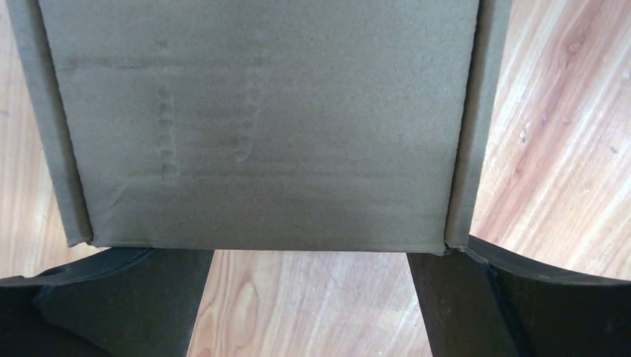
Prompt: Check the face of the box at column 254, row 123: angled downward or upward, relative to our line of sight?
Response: Down.

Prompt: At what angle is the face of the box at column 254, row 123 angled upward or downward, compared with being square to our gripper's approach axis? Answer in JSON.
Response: {"direction": "up", "degrees": 29}

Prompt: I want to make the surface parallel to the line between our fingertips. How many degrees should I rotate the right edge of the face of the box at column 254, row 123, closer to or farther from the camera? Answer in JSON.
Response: {"turn": "none", "degrees": 0}

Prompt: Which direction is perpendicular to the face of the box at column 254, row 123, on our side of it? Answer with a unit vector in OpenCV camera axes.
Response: [0.00, 0.36, -0.93]

